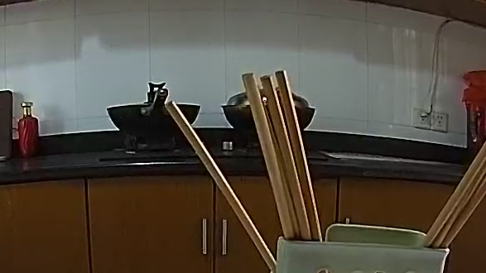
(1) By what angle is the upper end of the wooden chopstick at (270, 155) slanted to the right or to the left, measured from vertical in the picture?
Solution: To the left by 15°.
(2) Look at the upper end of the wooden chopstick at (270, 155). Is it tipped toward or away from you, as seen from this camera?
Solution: Toward me.
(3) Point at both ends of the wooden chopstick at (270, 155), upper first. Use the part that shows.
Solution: (247, 73) and (291, 239)
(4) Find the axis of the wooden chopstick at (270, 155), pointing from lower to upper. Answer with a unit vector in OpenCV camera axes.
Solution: [-0.25, -0.89, -0.38]
